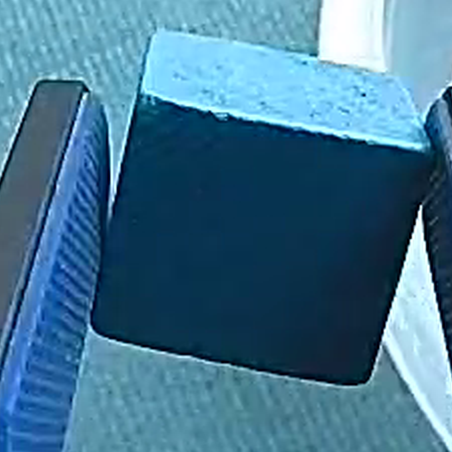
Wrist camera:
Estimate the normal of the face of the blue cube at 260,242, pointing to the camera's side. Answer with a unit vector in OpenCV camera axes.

x=-0.09, y=0.53, z=-0.85

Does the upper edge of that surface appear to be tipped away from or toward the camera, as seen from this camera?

Toward.

